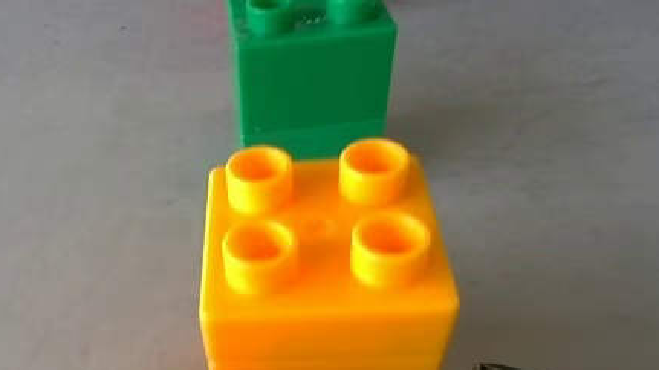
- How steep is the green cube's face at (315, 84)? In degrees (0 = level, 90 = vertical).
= 87°
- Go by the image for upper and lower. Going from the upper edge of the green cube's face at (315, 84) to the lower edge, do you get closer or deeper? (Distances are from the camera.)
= deeper
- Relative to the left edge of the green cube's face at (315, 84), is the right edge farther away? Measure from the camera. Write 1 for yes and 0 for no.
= 1
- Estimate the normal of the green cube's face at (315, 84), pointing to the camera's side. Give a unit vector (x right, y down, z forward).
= x=0.13, y=0.65, z=-0.75
